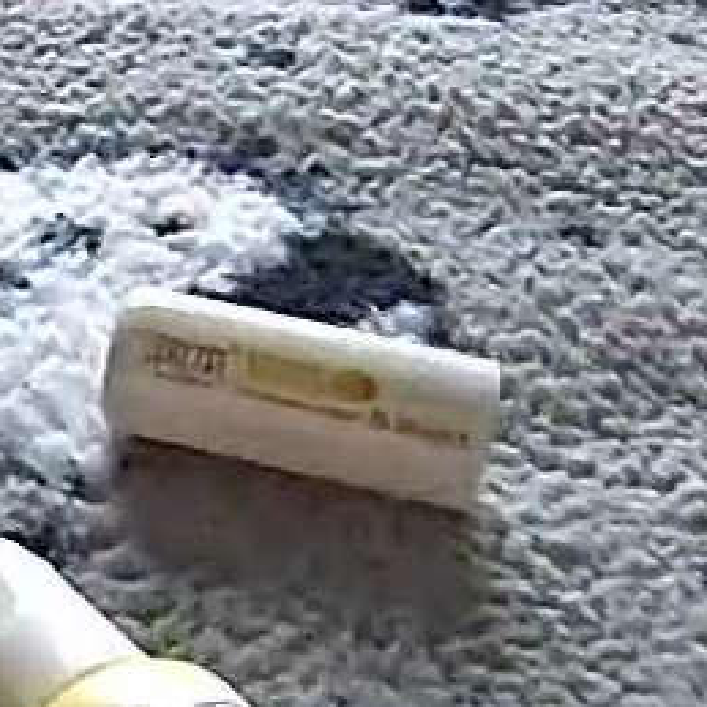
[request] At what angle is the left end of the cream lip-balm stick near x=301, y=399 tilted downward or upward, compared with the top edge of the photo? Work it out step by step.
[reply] Ends: left x=104, y=359; right x=496, y=442
Result: 12 deg up
